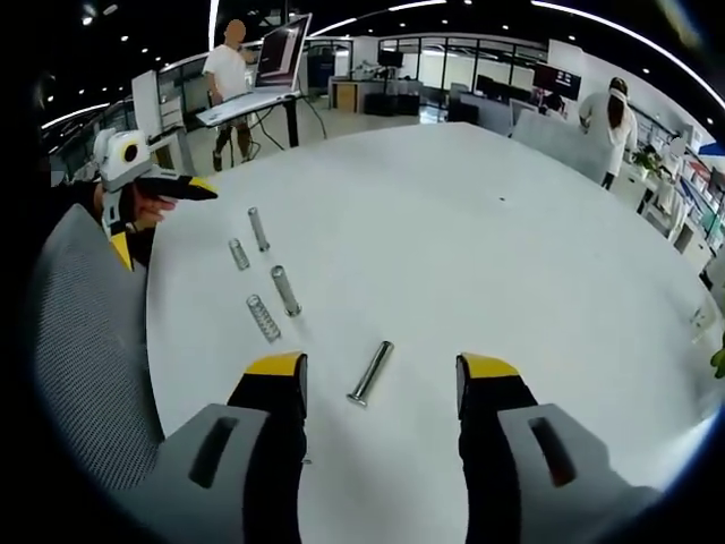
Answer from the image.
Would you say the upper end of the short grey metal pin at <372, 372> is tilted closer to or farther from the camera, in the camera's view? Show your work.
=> Ends: upper <388, 341>; lower <355, 402>
Axis, lower to upper (right, down, forward): x=0.46, y=-0.62, z=0.63
Result: Farther from the camera
